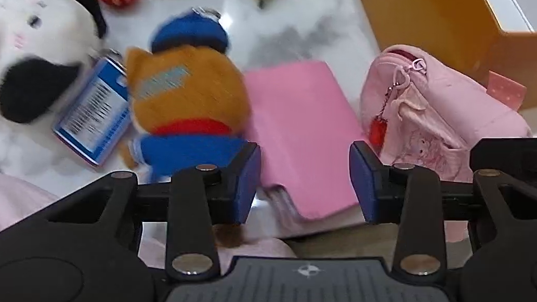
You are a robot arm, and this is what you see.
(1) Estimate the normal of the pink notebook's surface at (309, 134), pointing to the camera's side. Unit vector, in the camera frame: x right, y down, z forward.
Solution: (0.12, -0.35, -0.93)
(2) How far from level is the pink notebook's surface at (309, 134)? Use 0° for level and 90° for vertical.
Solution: 2 degrees
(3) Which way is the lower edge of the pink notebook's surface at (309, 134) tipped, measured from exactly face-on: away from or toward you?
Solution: toward
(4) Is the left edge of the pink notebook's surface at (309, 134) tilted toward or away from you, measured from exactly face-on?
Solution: toward
